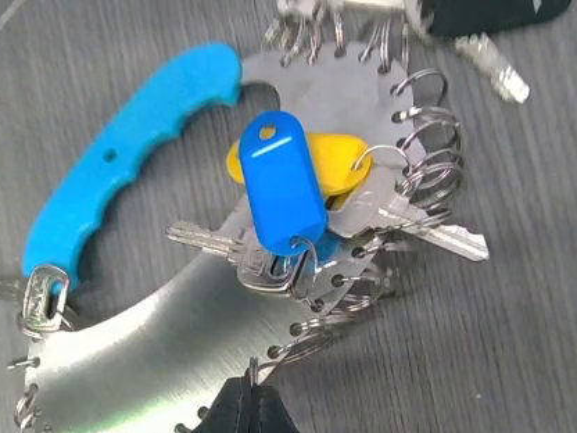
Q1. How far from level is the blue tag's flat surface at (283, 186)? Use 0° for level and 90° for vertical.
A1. 12°

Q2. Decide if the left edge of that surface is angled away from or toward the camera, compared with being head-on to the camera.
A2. Away from the camera

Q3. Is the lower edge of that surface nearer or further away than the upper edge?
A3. Nearer

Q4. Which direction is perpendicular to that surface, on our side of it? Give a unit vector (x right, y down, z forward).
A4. x=-0.30, y=-0.37, z=-0.88

